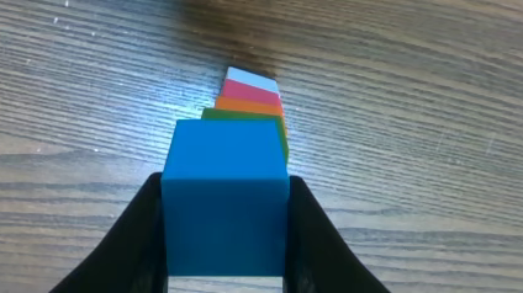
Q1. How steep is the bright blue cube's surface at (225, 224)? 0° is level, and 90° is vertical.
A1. 2°

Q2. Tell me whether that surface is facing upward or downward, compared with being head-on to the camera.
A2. down

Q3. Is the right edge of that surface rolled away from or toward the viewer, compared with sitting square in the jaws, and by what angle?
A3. 4° away

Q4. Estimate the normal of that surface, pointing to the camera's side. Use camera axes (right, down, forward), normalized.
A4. x=0.08, y=0.38, z=-0.92

